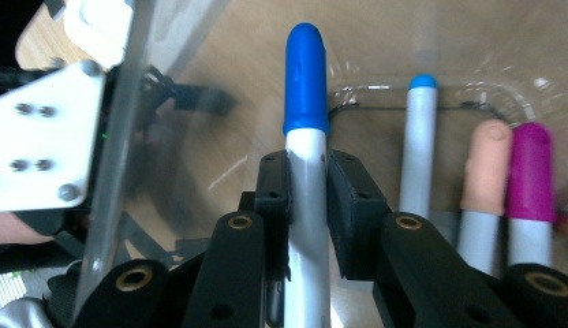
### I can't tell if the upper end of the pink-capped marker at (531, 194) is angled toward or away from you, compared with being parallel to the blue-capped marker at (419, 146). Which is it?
Toward.

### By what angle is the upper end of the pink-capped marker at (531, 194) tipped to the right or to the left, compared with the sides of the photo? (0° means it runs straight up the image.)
1° right.

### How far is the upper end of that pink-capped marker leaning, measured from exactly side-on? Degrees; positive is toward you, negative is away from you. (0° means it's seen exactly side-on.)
-4

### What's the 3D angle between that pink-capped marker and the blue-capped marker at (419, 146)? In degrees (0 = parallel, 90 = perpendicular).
9°.

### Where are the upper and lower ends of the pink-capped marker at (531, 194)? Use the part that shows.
(533, 123) and (530, 268)

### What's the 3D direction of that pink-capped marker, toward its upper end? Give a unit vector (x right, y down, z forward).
(0.10, -0.99, 0.10)

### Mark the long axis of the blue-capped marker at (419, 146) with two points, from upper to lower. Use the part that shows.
(425, 74) and (413, 216)

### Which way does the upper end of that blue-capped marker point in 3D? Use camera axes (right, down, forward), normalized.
(0.18, -0.96, 0.22)

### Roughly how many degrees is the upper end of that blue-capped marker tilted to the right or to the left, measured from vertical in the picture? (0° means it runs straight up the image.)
5° right.

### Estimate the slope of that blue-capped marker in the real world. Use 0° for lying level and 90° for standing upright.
9°.

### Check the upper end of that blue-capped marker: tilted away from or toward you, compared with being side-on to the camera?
Away.

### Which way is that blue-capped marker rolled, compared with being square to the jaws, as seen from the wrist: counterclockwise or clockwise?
CW.

